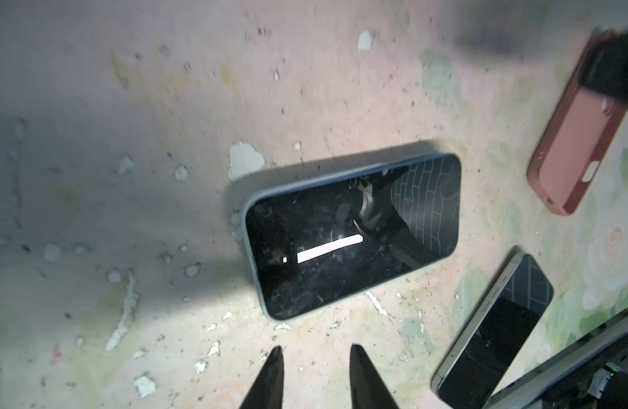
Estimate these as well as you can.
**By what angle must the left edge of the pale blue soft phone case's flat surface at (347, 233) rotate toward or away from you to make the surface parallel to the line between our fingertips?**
turn it away from me by 20 deg

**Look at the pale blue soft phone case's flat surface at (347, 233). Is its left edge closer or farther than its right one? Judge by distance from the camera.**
closer

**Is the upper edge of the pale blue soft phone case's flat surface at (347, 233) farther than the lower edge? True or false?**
false

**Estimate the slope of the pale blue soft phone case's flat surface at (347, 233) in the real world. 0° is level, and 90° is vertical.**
2 deg

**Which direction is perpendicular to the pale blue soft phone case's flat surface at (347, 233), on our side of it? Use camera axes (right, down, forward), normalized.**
(0.34, 0.10, -0.94)

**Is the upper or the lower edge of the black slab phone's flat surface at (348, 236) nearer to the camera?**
upper

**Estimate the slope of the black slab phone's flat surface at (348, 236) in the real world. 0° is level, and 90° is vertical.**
2 deg

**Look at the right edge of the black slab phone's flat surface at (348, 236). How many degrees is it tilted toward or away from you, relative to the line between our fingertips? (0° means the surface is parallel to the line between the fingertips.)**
away by 20 deg

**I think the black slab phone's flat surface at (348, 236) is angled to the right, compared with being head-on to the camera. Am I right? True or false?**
true

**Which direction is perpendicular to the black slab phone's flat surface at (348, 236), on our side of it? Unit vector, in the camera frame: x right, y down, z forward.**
(0.34, 0.10, -0.93)

